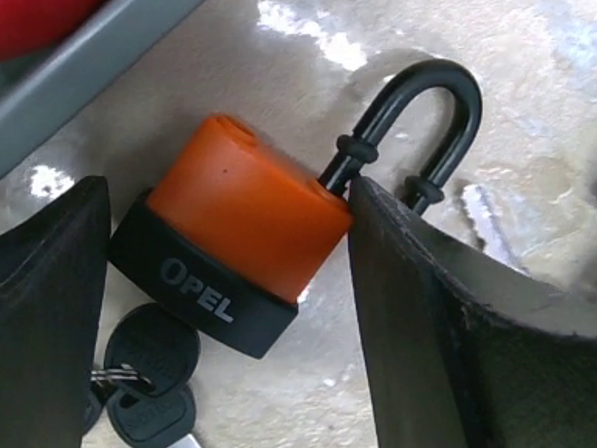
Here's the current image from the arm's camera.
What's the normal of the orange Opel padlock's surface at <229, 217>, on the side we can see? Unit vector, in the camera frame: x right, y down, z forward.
(0.15, 0.25, -0.96)

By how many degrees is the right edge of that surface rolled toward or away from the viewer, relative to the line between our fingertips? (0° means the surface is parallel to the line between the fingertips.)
3 degrees away from the viewer

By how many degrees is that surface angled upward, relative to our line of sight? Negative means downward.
-14

